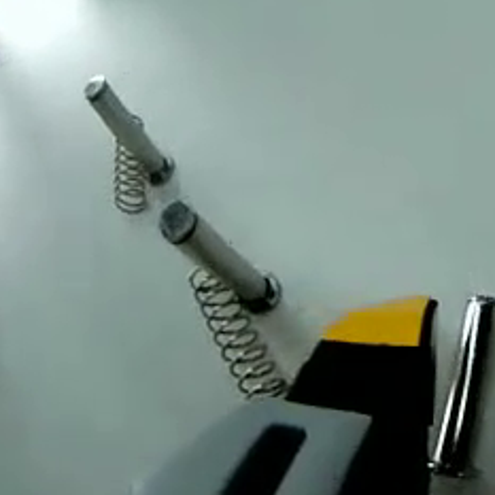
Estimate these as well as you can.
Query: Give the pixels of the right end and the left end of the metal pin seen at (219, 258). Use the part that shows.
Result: (276, 305) and (165, 207)
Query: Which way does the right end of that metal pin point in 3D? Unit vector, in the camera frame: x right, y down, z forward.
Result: (0.42, 0.41, 0.81)
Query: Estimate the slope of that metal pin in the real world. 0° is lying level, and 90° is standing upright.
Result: 90°.
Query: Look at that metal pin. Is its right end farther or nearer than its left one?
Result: Farther.
